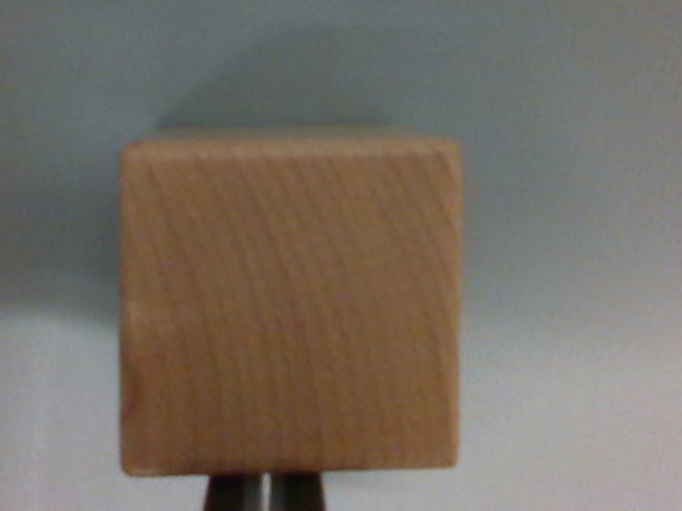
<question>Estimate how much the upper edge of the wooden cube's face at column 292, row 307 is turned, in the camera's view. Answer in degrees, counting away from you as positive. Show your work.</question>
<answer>Normal (right, down, forward): (0.09, 0.16, -0.98)
Result: -12</answer>
